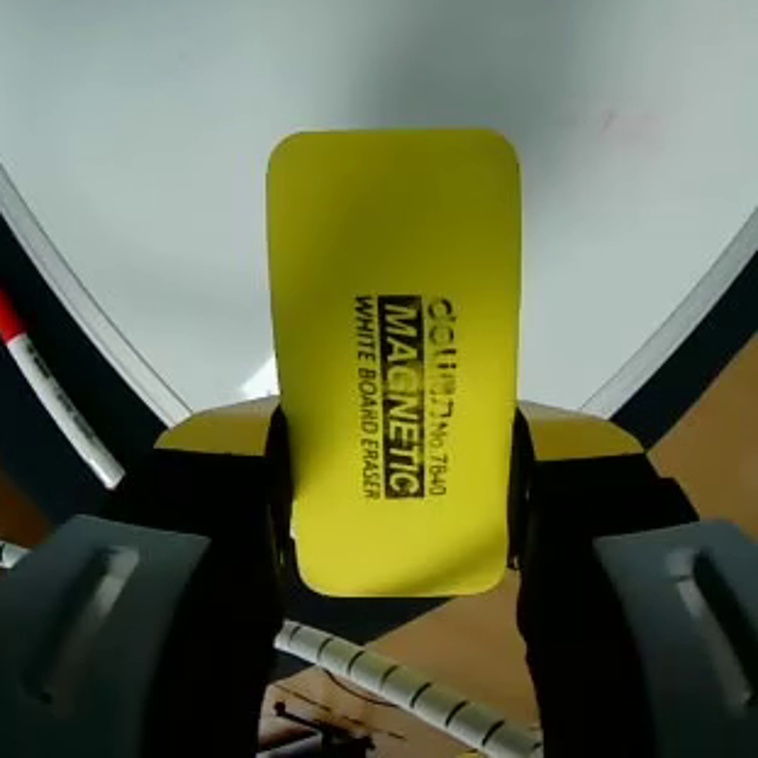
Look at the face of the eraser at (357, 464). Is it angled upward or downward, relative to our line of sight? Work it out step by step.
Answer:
Normal (right, down, forward): (-0.02, 0.32, -0.95)
Result: Down
